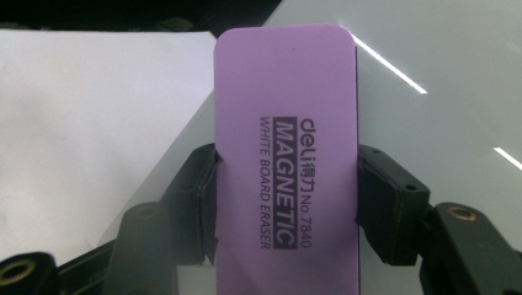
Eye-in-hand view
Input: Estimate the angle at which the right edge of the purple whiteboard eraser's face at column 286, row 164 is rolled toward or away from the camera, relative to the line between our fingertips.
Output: Toward by 7°
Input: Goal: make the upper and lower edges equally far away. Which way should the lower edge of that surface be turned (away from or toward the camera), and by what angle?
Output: 0°
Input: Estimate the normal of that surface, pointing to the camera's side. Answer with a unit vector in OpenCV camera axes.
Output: [-0.11, -0.07, -0.99]
